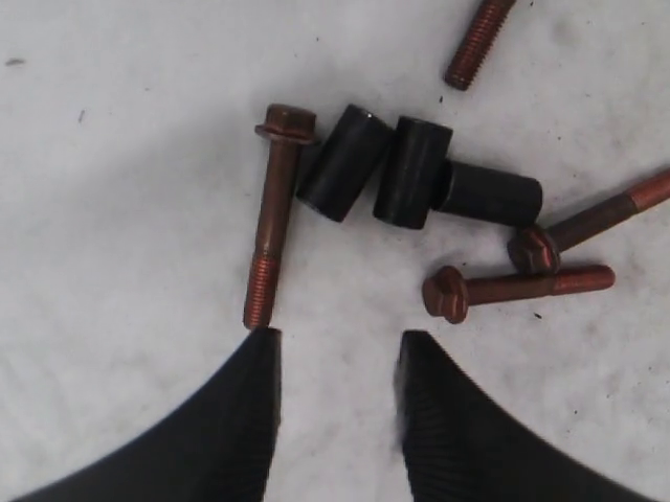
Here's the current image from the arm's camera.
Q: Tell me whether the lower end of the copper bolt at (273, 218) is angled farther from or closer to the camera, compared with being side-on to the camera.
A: farther
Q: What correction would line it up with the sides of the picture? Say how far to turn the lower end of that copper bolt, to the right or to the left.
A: turn it right by 9 deg
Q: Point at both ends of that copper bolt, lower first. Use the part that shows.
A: (256, 329) and (290, 106)
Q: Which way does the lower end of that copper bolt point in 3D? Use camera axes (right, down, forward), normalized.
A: [-0.18, 0.92, 0.34]
